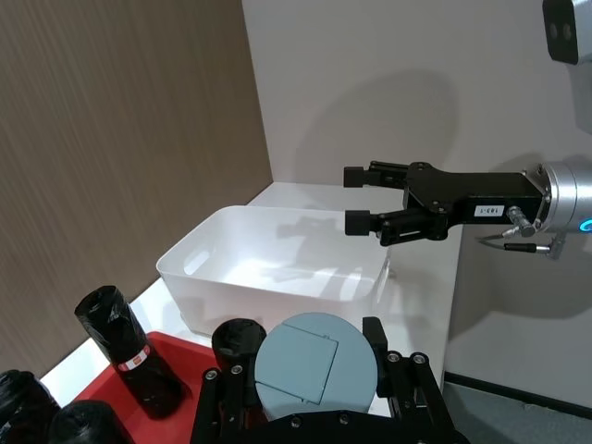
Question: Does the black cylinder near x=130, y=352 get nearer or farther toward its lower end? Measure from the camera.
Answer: farther

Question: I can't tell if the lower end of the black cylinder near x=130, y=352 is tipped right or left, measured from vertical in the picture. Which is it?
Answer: right

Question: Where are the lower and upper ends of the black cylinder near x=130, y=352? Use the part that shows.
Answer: x=171, y=413 and x=91, y=292

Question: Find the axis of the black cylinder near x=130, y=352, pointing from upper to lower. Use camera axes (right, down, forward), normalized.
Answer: x=0.28, y=0.86, z=0.42

